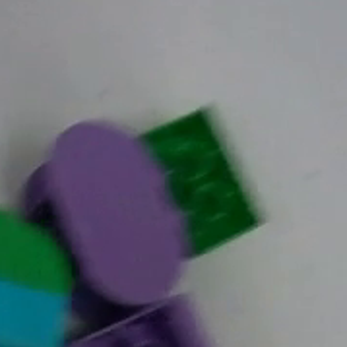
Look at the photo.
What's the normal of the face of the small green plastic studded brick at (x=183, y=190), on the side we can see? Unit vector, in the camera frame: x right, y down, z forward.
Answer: [0.45, -0.40, -0.80]
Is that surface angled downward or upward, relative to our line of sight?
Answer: up
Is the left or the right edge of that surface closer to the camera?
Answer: left
